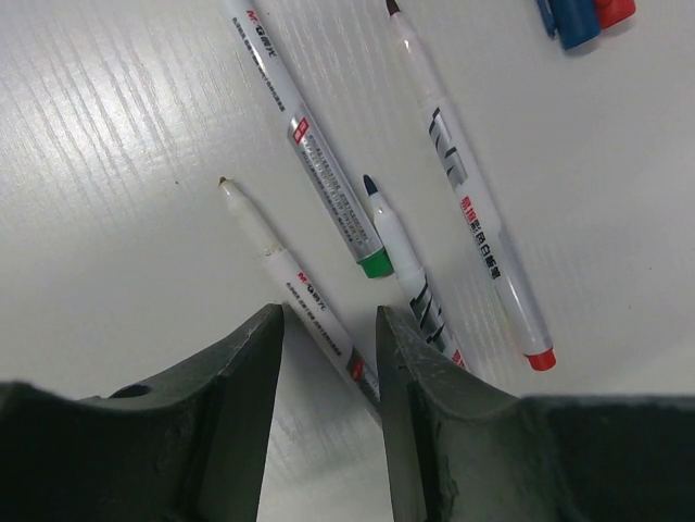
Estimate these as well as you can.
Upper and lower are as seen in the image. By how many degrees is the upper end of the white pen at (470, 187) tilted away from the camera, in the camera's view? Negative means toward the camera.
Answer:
-6
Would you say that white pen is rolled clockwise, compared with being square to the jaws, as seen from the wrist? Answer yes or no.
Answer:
no
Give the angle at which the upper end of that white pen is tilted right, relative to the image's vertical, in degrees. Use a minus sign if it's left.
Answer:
-24
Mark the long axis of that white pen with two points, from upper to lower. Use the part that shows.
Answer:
(387, 0) and (549, 368)
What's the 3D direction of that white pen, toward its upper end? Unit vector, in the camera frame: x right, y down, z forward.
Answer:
[-0.44, -0.89, -0.12]
